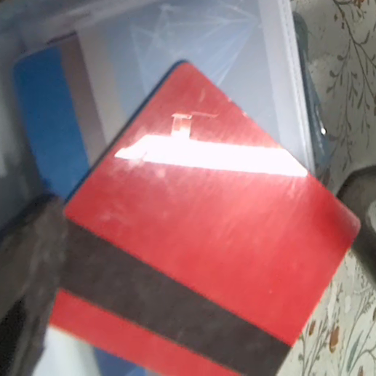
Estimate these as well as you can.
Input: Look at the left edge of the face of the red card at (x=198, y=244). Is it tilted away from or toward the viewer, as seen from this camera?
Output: toward the viewer
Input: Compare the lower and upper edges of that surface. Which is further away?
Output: the lower edge
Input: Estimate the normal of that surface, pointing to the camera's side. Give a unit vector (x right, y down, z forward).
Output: x=0.39, y=0.46, z=-0.80
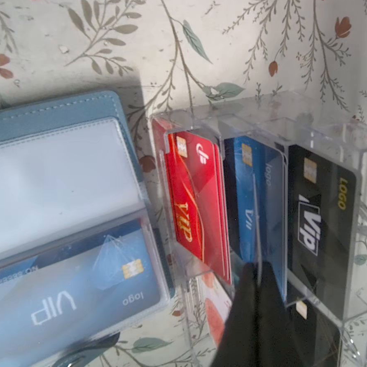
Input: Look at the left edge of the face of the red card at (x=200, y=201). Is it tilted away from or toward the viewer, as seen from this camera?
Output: away from the viewer
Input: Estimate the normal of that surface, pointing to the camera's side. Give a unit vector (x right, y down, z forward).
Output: x=-0.78, y=0.41, z=-0.47
